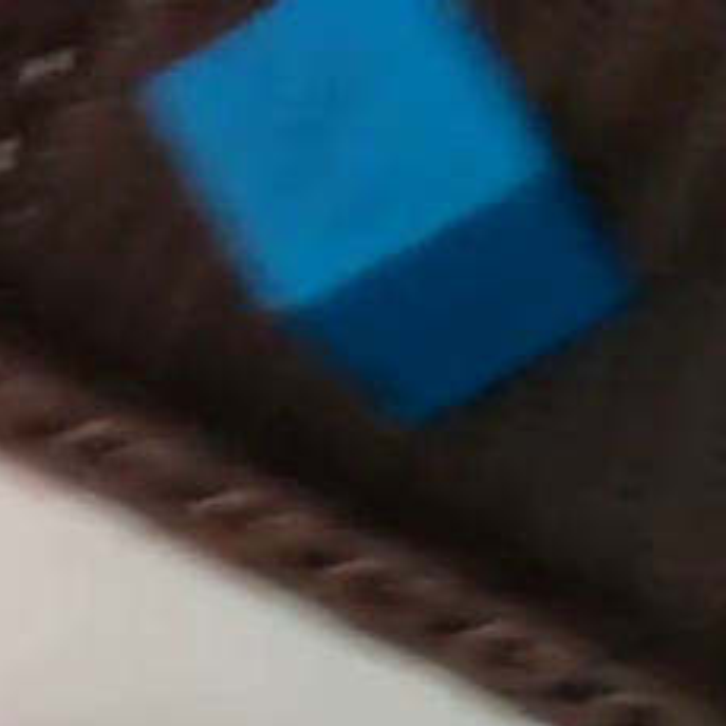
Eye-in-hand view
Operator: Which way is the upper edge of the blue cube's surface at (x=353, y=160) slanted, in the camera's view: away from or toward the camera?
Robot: Away from the camera
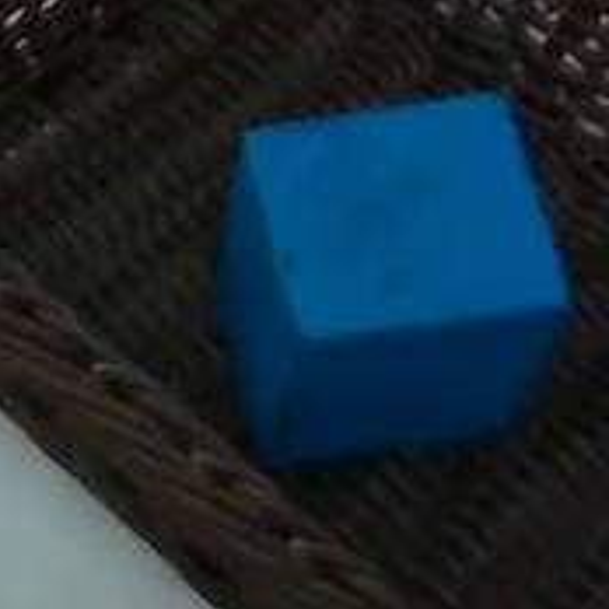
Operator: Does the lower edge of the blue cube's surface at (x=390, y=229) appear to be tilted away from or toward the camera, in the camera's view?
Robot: Toward the camera
